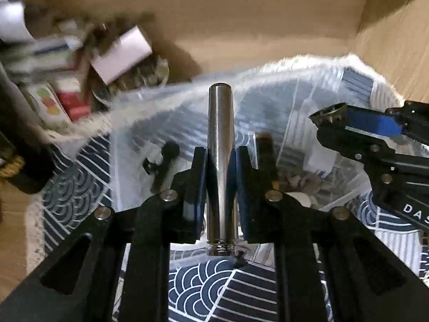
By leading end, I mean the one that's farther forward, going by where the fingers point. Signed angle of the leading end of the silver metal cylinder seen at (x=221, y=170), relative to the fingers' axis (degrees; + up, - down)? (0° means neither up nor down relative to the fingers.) 41
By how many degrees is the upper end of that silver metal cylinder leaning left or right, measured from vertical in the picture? 0 deg
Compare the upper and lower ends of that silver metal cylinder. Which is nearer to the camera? Lower
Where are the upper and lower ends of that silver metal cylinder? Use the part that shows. (x=221, y=83) and (x=221, y=255)
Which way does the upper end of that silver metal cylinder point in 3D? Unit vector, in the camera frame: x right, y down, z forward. x=0.01, y=-0.95, z=0.30
